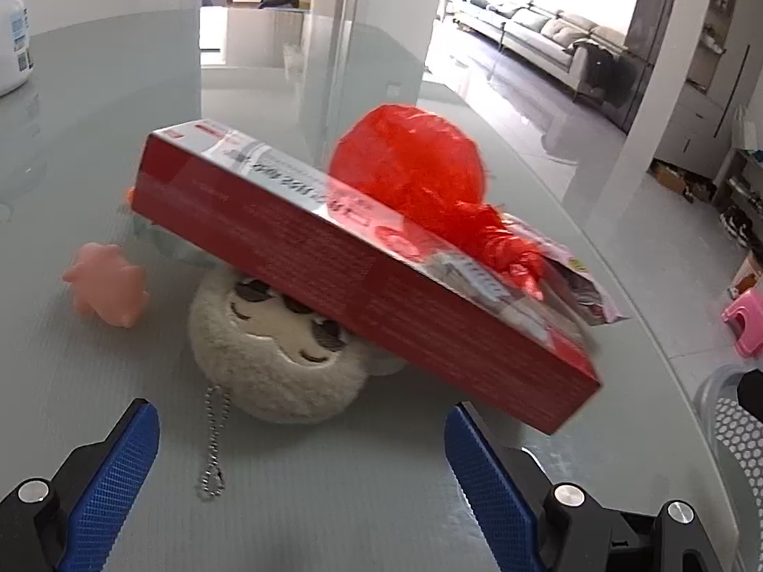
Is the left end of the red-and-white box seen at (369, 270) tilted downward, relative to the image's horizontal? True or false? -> false
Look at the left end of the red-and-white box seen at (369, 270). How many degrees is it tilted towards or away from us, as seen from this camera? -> 8° towards us
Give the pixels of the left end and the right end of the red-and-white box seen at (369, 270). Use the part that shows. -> (145, 143) and (586, 408)
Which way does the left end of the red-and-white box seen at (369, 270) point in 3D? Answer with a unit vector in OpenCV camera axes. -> x=-0.85, y=-0.51, z=-0.13
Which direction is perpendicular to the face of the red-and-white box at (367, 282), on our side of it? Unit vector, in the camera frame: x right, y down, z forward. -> x=-0.05, y=0.38, z=-0.92
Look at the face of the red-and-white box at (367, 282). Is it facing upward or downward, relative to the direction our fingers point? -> downward
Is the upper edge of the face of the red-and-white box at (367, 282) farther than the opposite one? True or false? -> false
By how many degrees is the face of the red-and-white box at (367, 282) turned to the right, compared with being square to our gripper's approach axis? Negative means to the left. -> -13
